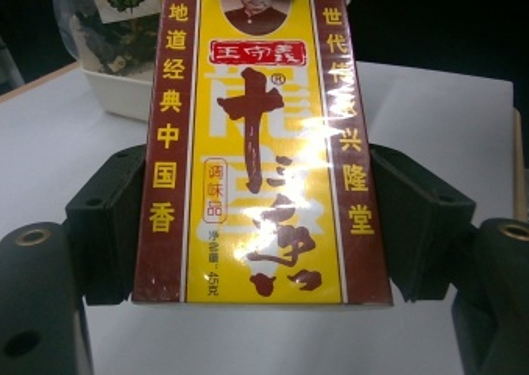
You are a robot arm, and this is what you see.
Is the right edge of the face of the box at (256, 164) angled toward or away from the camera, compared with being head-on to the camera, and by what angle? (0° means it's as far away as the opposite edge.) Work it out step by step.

Normal (right, down, forward): [0.10, -0.35, -0.93]
Result: 5° away from the camera

